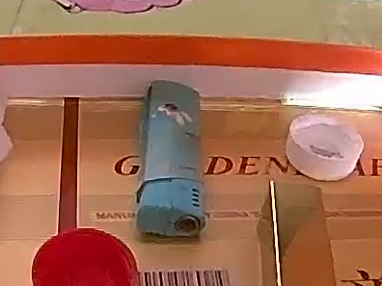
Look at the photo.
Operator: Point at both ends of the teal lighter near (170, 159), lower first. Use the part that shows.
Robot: (169, 237) and (171, 81)
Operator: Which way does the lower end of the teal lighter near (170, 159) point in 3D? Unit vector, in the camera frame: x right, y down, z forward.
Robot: x=0.02, y=0.60, z=-0.80
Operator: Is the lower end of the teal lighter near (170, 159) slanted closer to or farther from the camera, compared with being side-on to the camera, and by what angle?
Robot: Closer to the camera by 53 deg.
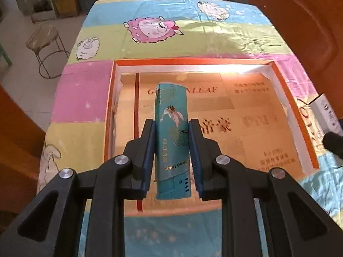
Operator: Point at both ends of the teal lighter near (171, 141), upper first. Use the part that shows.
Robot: (170, 83) and (173, 199)
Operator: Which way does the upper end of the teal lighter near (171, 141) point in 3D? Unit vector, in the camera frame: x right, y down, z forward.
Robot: x=-0.02, y=-0.97, z=0.24
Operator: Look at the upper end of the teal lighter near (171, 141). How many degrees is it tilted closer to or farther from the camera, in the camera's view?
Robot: Farther from the camera by 11 deg.
